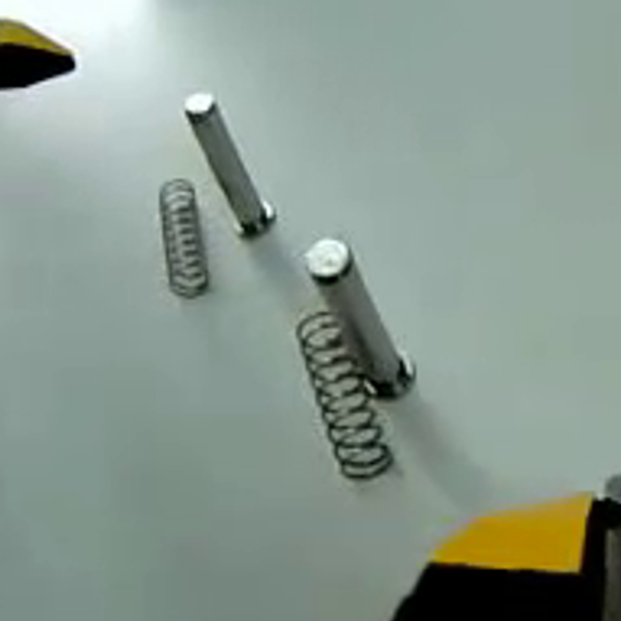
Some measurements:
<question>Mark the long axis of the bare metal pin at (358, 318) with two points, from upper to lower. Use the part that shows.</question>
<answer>(319, 241) and (399, 394)</answer>
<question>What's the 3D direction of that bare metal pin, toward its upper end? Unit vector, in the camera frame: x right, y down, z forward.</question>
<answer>[-0.34, -0.57, -0.75]</answer>
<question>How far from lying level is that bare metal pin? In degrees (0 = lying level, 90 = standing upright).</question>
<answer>89°.</answer>
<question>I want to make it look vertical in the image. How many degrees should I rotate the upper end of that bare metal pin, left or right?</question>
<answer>Turn it right by 28°.</answer>
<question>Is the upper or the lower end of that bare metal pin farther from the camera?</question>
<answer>The lower end.</answer>
